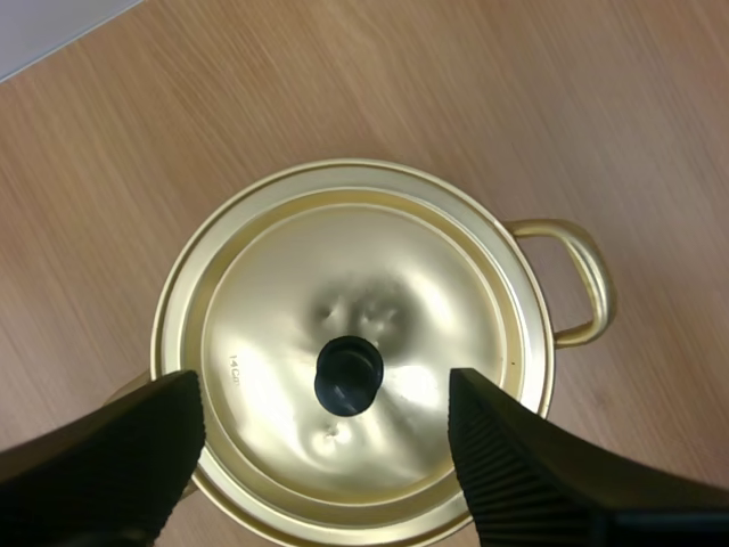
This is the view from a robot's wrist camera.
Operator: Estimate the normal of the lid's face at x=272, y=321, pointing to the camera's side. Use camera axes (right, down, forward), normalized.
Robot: x=-0.05, y=0.05, z=-1.00
